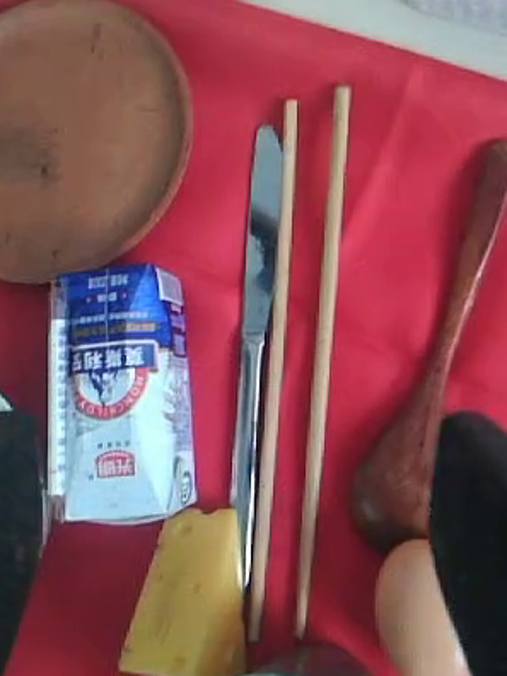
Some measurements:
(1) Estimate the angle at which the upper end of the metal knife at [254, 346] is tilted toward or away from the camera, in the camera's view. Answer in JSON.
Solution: {"direction": "away", "degrees": 4}
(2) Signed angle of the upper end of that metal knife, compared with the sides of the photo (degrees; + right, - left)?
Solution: 4
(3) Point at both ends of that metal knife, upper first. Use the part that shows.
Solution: [271, 125] and [236, 585]
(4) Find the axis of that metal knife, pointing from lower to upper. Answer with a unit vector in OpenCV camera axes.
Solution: [0.08, -0.99, 0.08]
